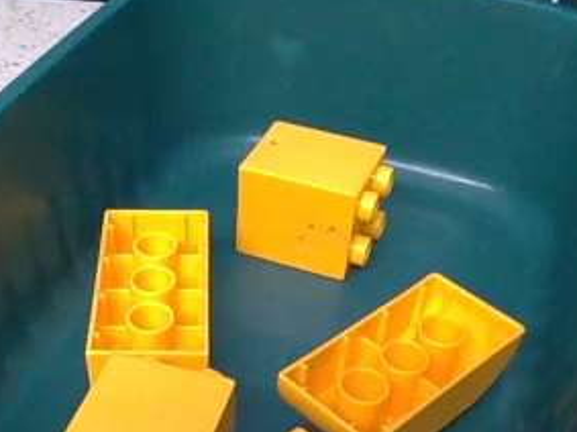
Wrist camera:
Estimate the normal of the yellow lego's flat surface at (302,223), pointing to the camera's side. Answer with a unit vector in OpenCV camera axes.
x=-0.31, y=0.54, z=-0.78

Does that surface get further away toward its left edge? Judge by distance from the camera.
Yes

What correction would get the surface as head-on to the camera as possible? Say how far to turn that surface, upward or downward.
Turn it up by 35 degrees

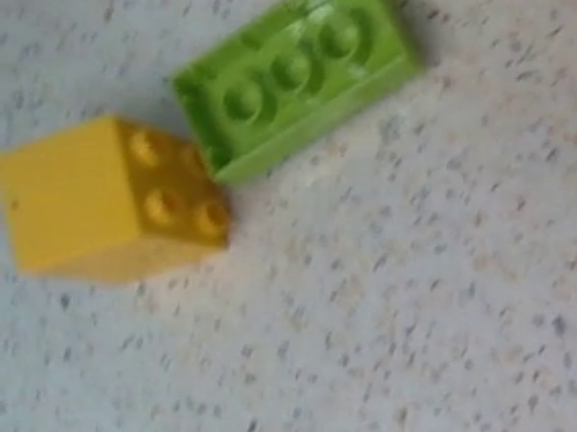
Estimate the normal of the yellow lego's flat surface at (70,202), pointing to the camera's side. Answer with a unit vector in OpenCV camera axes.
x=-0.57, y=-0.13, z=-0.81

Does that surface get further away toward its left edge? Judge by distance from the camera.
Yes

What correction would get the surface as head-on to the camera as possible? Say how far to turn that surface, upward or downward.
Turn it down by 10 degrees

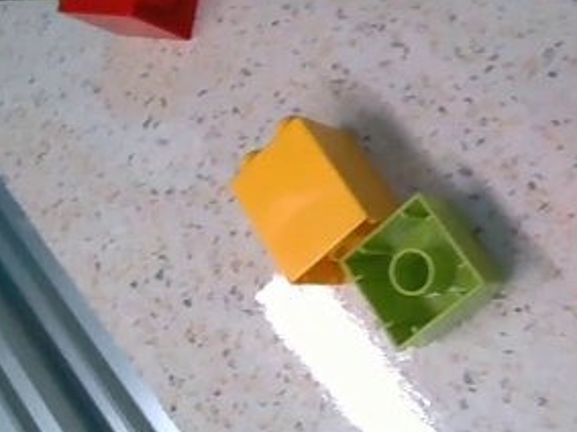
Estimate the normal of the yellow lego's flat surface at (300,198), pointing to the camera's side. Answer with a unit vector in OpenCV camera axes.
x=-0.55, y=-0.07, z=-0.83

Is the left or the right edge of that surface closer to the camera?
Right

